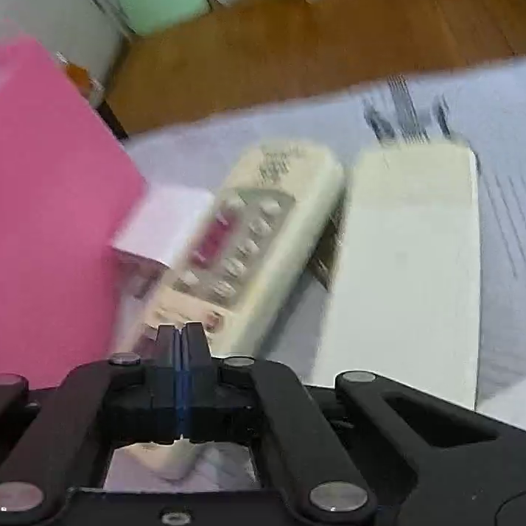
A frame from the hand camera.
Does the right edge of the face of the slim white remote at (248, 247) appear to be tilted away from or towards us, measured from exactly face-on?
towards
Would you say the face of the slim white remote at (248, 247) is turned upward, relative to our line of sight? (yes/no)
yes
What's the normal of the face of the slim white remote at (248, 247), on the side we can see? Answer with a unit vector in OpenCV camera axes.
(-0.54, -0.55, -0.64)
